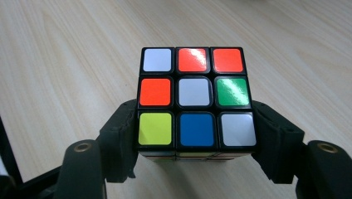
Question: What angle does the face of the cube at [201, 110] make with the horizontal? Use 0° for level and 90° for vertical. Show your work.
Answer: Normal (right, down, forward): x=-0.02, y=-0.30, z=-0.95
Up: x=-0.01, y=-0.39, z=-0.92
Result: 6°

